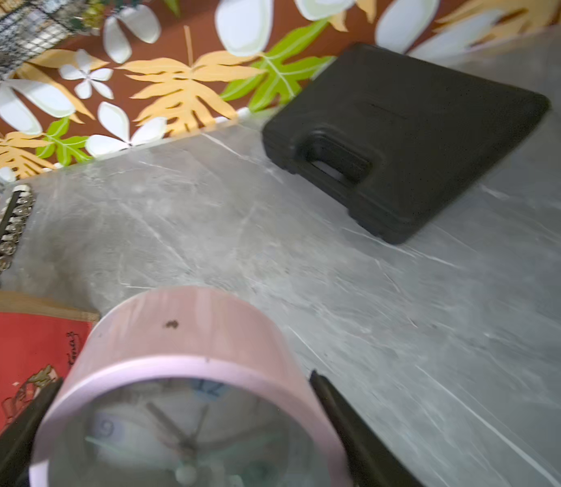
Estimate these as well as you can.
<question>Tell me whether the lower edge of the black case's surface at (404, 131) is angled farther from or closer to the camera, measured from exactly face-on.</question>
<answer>Closer.</answer>
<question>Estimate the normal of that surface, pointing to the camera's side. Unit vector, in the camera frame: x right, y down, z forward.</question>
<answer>x=-0.09, y=-0.40, z=-0.91</answer>
